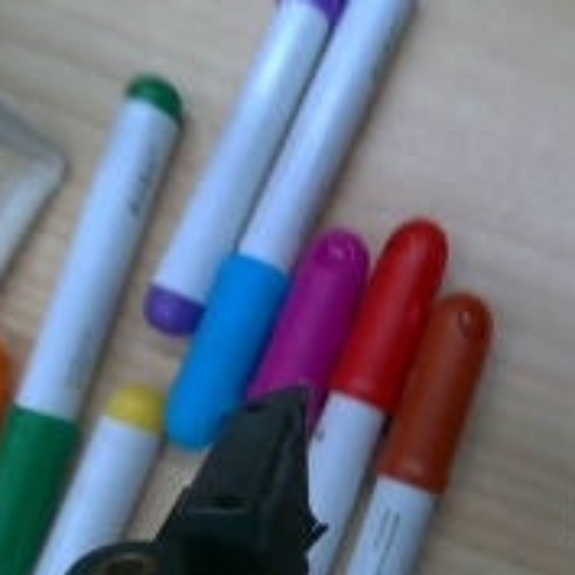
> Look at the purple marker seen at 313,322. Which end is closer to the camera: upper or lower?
the lower end
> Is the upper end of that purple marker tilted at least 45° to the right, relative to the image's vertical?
no
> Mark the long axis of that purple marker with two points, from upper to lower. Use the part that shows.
350,232 and 276,411
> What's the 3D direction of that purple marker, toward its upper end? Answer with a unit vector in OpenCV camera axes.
x=0.39, y=-0.90, z=0.18
